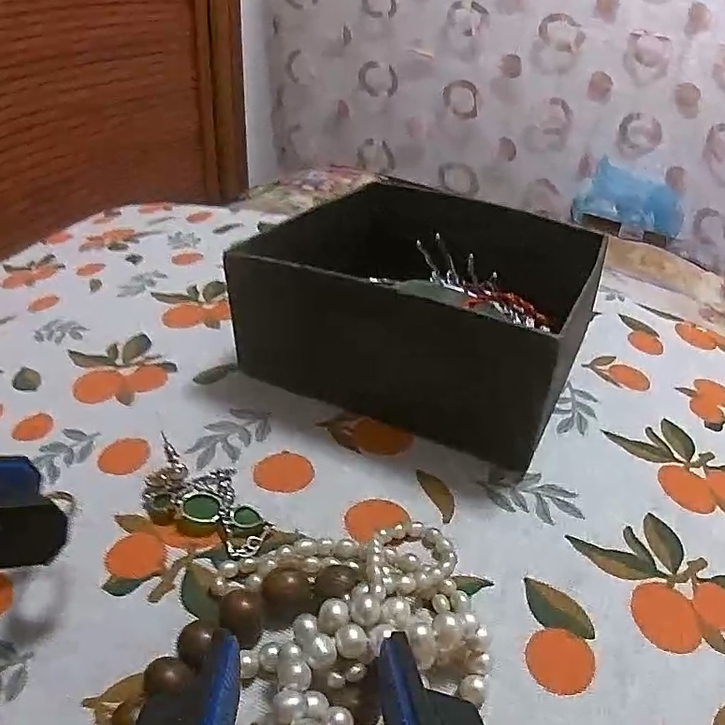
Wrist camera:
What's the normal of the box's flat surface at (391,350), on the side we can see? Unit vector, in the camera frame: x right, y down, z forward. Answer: (-0.47, 0.48, -0.74)
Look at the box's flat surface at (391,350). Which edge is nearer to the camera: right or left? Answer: the right edge
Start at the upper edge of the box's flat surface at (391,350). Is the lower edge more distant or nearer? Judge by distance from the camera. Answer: more distant
